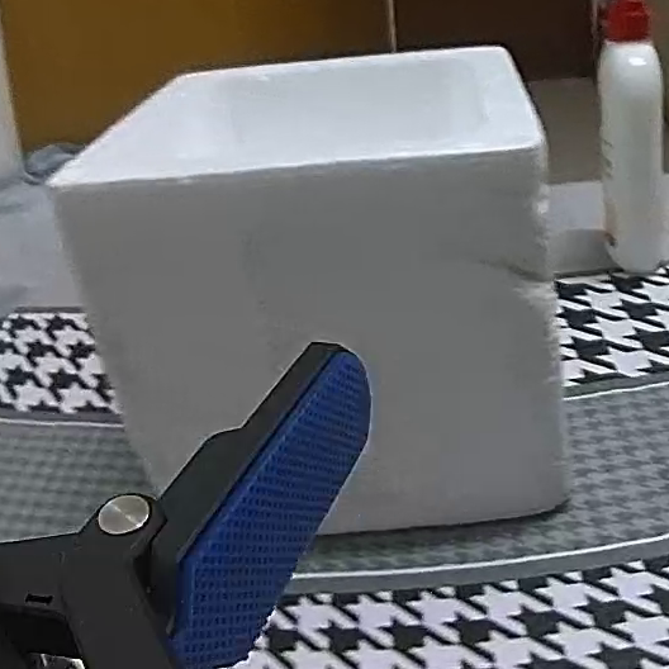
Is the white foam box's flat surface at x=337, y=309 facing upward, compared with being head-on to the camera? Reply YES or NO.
NO
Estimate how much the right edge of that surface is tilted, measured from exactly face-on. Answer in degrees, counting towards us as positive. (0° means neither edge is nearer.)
6
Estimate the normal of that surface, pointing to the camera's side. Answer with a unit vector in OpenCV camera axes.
(-0.09, 0.52, -0.85)
